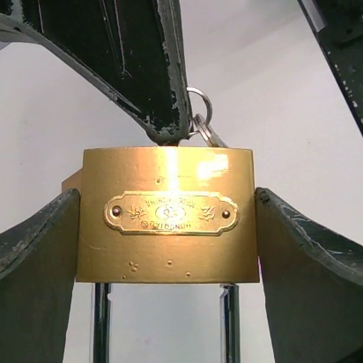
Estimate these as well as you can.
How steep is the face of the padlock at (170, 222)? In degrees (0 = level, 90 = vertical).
33 deg

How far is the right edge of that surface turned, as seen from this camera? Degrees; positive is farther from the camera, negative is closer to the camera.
1

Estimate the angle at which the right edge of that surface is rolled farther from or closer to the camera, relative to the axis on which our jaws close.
farther by 2 deg

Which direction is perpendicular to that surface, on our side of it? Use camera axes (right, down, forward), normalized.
[0.05, -0.14, -0.99]

